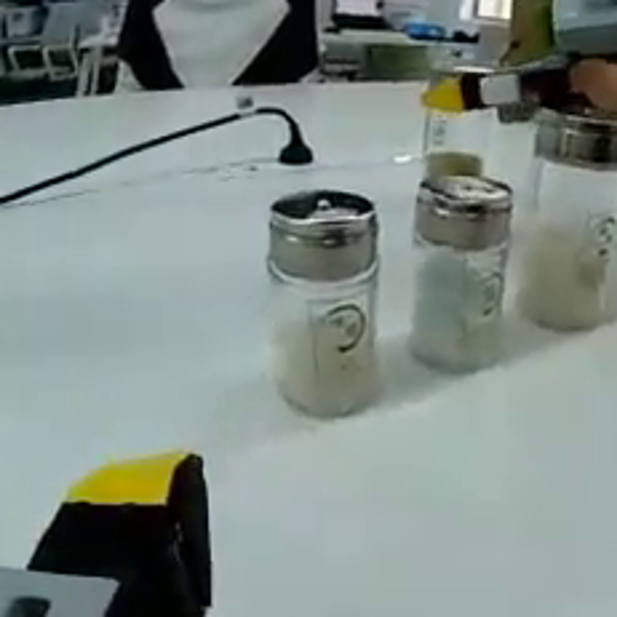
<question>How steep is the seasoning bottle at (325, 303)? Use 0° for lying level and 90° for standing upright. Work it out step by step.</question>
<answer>Ends: lower (324, 415); upper (331, 191)
Axis, upper to lower (right, down, forward): x=-0.03, y=0.91, z=0.41
Up: x=-0.03, y=-0.86, z=-0.50
Result: 83 deg</answer>
